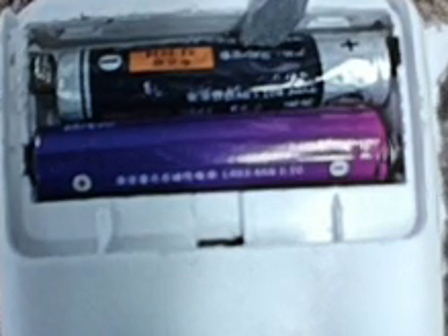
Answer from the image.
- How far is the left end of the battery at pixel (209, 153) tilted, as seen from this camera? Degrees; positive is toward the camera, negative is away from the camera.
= 2
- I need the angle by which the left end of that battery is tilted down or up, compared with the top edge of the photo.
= down by 3 degrees
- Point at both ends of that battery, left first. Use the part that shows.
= (29, 166) and (389, 144)
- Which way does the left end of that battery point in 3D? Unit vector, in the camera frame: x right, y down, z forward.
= [-1.00, 0.06, -0.06]
